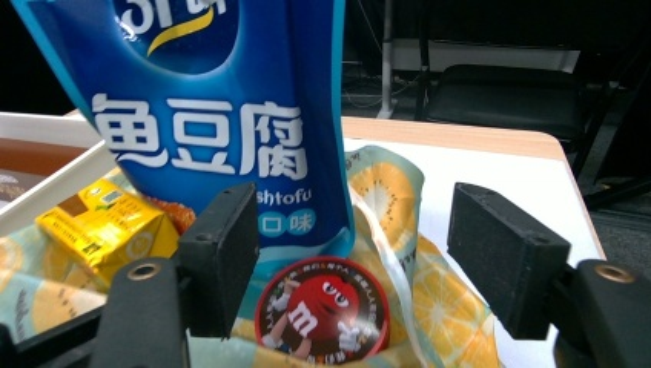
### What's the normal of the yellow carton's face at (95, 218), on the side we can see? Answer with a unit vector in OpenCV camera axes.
[-0.08, -0.77, -0.63]

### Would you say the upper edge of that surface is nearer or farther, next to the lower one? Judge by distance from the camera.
farther

